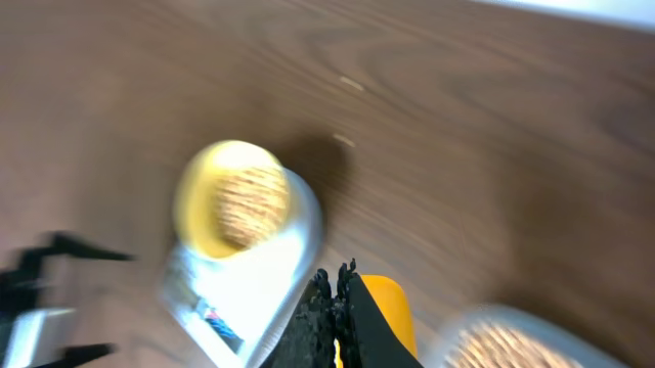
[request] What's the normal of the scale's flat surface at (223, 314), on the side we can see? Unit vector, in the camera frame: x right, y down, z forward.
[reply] [-0.43, -0.12, -0.89]
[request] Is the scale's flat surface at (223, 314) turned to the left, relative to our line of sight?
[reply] yes
